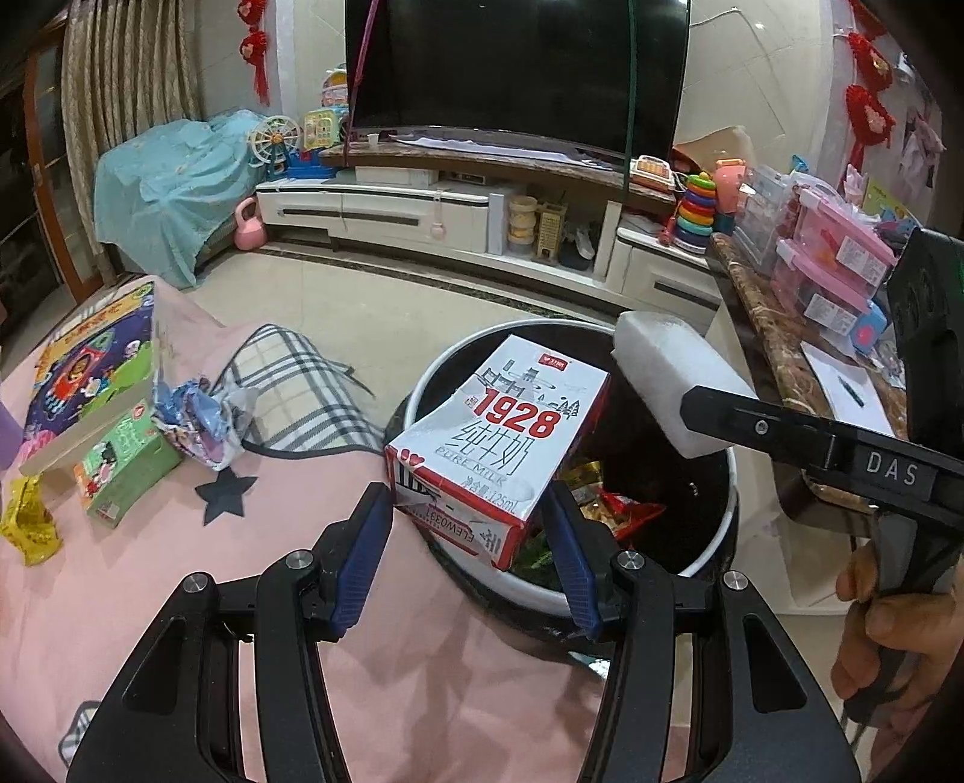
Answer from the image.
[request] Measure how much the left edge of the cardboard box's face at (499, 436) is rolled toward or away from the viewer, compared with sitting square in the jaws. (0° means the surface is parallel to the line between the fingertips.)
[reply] 1° toward.
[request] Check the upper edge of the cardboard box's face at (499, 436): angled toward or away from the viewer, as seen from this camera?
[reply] Away.
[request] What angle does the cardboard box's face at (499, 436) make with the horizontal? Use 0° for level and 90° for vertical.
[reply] 3°.
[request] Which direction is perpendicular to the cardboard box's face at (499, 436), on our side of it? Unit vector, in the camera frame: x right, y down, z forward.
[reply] x=0.07, y=-0.73, z=-0.69
